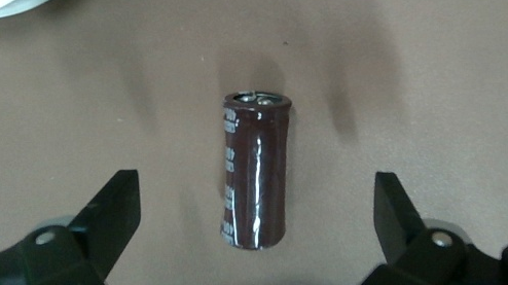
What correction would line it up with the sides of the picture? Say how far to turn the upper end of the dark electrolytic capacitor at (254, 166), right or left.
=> turn it 2 degrees left
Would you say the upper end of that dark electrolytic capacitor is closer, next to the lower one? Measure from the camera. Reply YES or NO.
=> YES
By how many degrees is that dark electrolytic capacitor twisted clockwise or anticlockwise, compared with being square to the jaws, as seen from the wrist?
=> 3 degrees clockwise
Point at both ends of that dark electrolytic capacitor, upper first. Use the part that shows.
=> (257, 91) and (252, 249)
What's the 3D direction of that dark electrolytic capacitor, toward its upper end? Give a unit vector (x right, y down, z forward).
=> x=0.02, y=-0.95, z=-0.32
